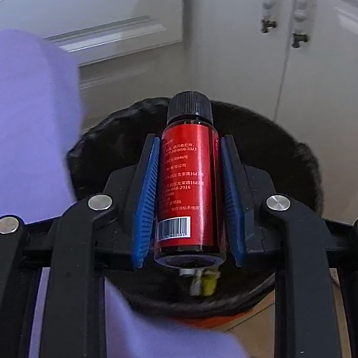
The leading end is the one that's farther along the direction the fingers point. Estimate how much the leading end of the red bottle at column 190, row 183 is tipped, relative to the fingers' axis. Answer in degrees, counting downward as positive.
-29
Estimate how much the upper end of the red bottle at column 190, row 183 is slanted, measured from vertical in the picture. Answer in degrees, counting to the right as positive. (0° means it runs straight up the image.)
0
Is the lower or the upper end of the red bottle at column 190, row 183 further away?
Upper.
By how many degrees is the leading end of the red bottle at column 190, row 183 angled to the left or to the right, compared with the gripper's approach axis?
0°.
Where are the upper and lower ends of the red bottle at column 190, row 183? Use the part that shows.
column 190, row 91 and column 191, row 273
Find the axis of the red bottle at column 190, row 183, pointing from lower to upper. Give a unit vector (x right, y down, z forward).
[0.02, -0.90, 0.43]
